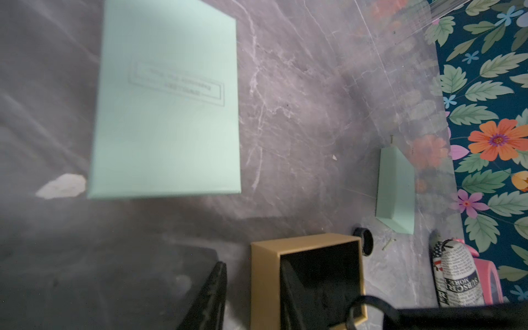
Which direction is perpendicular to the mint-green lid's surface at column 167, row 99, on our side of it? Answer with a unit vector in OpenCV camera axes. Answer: [0.60, -0.11, -0.79]
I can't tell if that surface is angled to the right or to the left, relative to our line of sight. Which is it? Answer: Right.
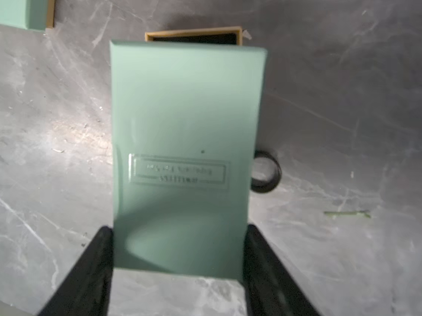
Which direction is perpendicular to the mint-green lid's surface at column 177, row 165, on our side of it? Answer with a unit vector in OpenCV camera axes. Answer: [0.10, 0.37, -0.92]
